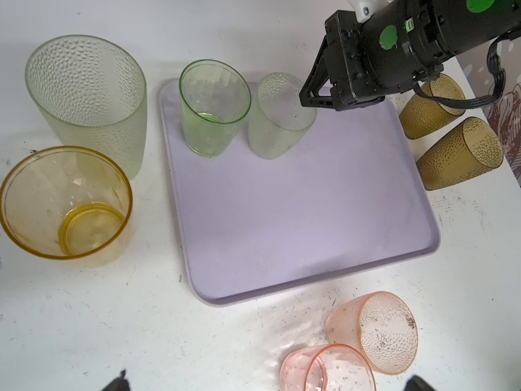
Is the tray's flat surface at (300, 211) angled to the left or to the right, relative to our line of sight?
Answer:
Right.
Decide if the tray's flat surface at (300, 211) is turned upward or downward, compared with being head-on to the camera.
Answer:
Up.
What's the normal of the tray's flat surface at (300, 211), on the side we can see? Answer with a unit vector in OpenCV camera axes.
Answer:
[0.31, -0.39, -0.87]
